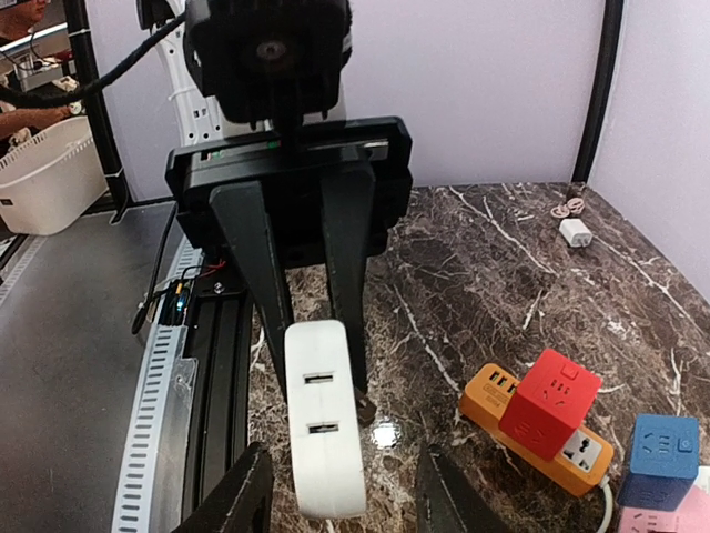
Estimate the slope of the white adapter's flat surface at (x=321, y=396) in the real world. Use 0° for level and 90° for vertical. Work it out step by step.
Normal (right, down, forward): [0.03, -0.58, -0.81]
Up: [0.00, -0.78, -0.63]
Result: 15°.

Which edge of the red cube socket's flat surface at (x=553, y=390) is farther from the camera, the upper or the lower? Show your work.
Normal (right, down, forward): [-0.05, -0.76, -0.65]
Result: The upper edge.

